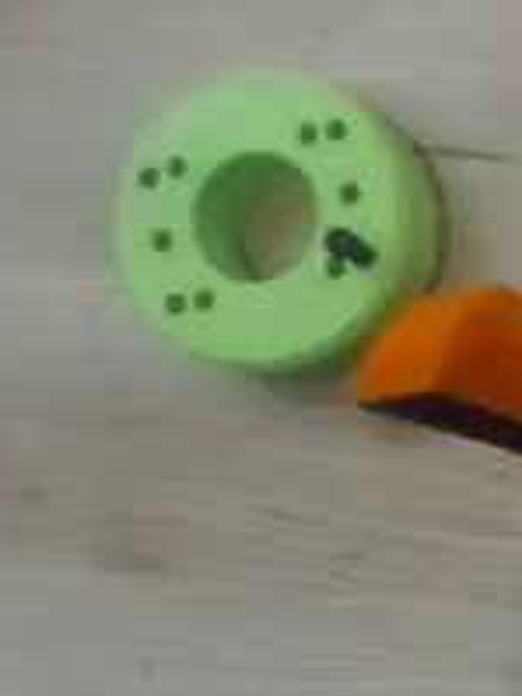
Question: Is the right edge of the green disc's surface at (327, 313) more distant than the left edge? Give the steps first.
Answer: Normal (right, down, forward): (-0.58, -0.18, -0.80)
Result: nope

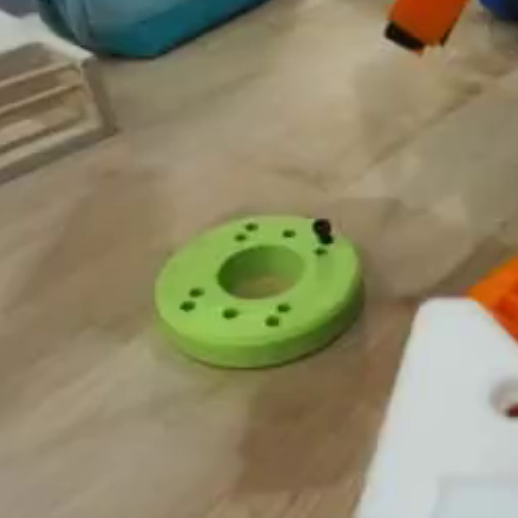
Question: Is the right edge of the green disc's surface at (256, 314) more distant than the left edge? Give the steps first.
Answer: Normal (right, down, forward): (-0.15, -0.74, -0.66)
Result: nope

